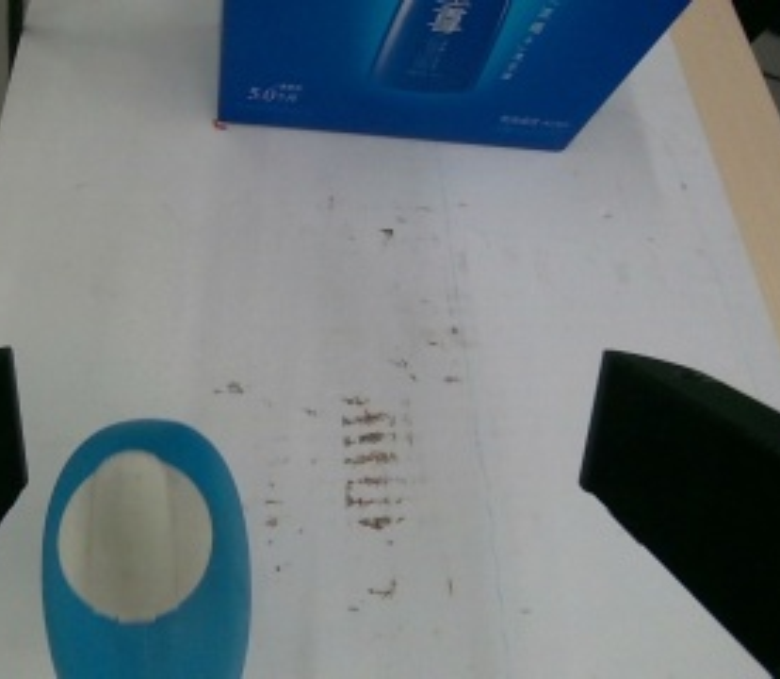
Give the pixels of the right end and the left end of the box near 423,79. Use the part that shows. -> 661,88 and 219,73
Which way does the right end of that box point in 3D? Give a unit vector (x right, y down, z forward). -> [0.98, 0.04, 0.20]
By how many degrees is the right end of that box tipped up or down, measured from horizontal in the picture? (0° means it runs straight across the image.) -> Down by 2 deg
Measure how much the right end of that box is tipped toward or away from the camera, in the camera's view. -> Away from the camera by 14 deg
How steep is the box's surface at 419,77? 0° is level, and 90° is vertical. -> 89 deg
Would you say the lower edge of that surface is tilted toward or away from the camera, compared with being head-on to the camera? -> Away from the camera
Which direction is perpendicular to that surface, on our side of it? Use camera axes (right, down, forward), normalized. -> [0.05, 0.90, -0.42]
